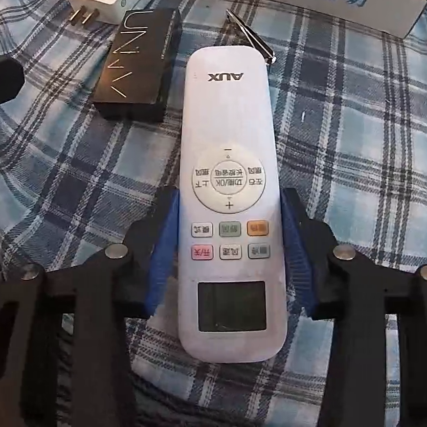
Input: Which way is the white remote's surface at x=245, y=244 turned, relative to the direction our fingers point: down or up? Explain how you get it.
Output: Normal (right, down, forward): (-0.08, -0.19, -0.98)
Fingers: (0.04, -0.55, 0.84)
Result: up
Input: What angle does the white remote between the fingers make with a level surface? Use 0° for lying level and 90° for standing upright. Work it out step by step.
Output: Ends: upper x=225, y=46; lower x=233, y=363
Axis, lower to upper (right, down, forward): (-0.01, -0.98, 0.19)
Up: (-0.07, -0.19, -0.98)
Result: 0°
